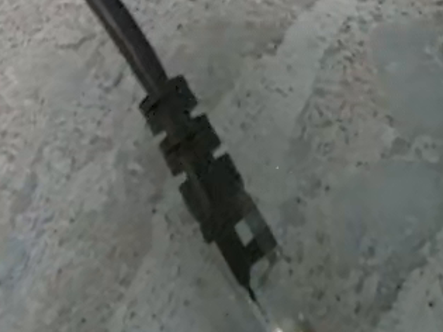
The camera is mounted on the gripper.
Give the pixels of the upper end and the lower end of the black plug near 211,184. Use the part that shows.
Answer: 158,89 and 269,286
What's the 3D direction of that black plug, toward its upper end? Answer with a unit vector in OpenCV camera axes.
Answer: [-0.55, -0.83, 0.11]
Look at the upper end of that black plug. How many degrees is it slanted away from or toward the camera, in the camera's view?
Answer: 6° away.
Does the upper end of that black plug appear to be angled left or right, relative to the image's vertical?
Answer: Left.
